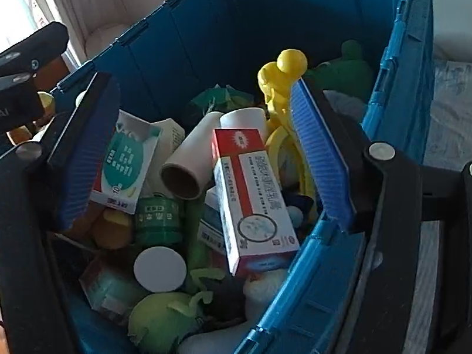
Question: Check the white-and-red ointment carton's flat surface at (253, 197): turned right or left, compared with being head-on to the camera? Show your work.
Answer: Normal (right, down, forward): (0.12, -0.71, -0.69)
Result: Right.

